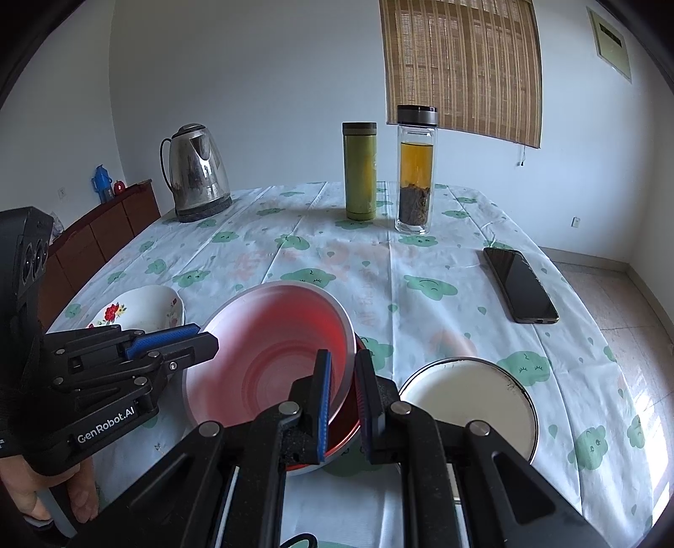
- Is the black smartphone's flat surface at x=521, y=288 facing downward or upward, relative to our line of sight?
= Up.
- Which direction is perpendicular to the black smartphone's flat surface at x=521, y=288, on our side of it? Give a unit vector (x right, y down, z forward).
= (-0.07, -0.81, -0.59)
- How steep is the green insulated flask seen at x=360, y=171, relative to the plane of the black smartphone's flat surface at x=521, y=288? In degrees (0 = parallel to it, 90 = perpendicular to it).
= 88°.
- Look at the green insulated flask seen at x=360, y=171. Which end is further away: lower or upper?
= Lower.
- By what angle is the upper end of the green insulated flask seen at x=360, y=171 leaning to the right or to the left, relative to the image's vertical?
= Left by 1°.
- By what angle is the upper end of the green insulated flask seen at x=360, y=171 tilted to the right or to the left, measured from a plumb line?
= Right by 1°.
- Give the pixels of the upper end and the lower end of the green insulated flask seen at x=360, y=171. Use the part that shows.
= x=359, y=122 and x=360, y=221
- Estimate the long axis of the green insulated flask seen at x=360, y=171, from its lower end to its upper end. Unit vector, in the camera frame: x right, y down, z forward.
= (-0.04, -0.83, -0.56)
